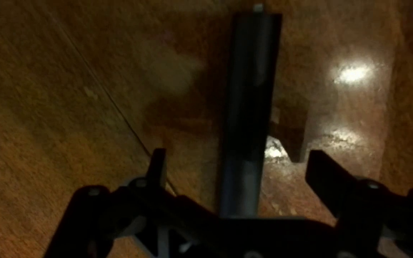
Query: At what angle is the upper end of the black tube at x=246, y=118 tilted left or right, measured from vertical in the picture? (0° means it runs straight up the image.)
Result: 5° right
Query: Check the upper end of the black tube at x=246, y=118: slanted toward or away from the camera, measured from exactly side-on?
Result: Toward
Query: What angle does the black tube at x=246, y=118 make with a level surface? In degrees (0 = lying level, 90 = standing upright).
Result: 0°
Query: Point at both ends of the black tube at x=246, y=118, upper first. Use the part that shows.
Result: x=256, y=12 and x=237, y=220
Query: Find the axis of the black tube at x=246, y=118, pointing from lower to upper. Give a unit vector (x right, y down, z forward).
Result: x=0.03, y=-0.94, z=-0.33
